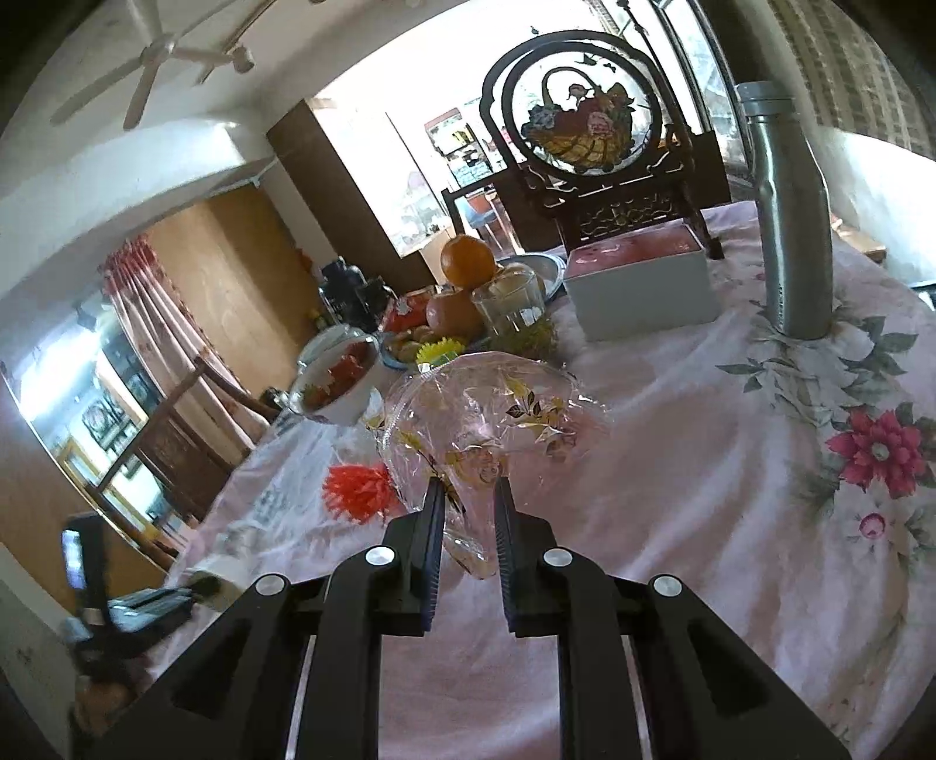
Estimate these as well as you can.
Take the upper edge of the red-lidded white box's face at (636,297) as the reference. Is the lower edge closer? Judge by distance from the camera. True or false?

false

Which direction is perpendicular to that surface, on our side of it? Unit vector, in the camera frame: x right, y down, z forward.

x=-0.36, y=0.55, z=-0.75

